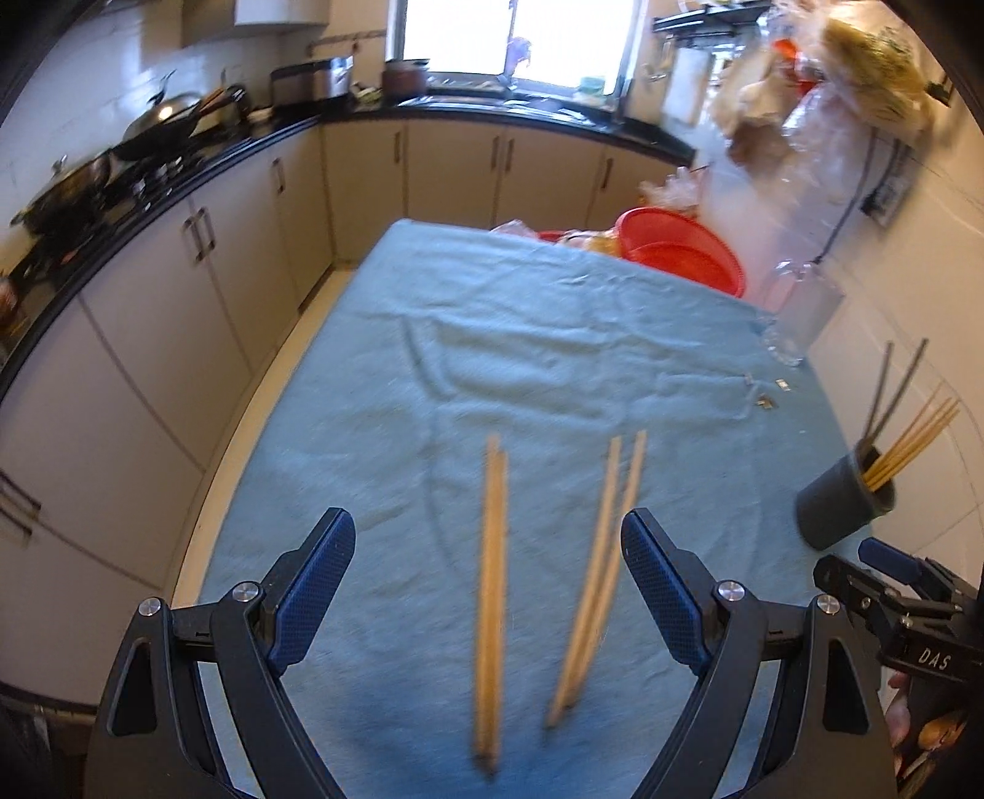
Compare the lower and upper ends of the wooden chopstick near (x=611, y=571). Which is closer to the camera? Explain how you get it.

Ends: upper (x=640, y=430); lower (x=567, y=707)
Axis, lower to upper (right, down, forward): x=0.36, y=-0.69, z=0.62
Result: Lower.

